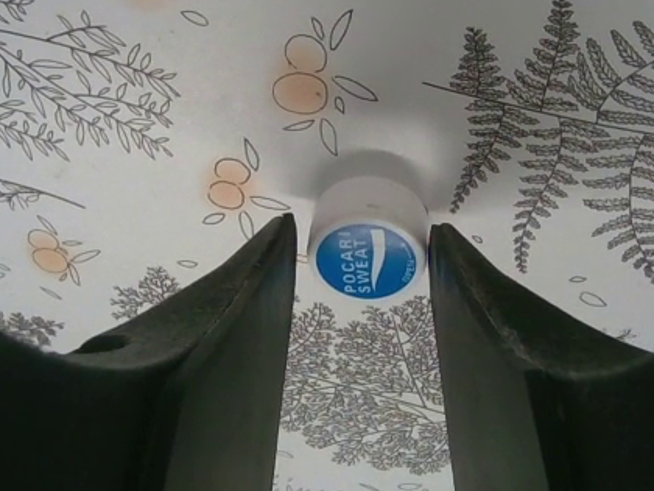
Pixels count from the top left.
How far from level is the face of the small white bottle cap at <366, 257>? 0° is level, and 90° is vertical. 12°
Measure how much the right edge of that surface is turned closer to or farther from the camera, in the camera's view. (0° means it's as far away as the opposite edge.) 2° closer to the camera
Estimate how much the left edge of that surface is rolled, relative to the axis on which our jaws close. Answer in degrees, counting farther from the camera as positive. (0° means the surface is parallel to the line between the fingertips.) 1
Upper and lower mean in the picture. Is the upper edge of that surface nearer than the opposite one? yep
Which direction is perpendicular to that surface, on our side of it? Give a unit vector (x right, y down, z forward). x=-0.09, y=0.49, z=-0.87
